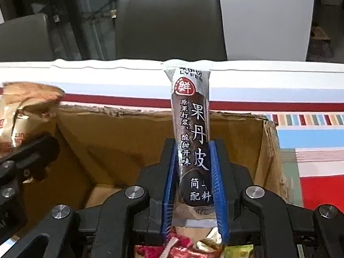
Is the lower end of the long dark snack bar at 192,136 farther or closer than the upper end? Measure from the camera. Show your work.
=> Ends: lower 196,206; upper 189,66
Axis, upper to lower (right, down, forward): (0.00, 0.90, -0.43)
Result: Closer
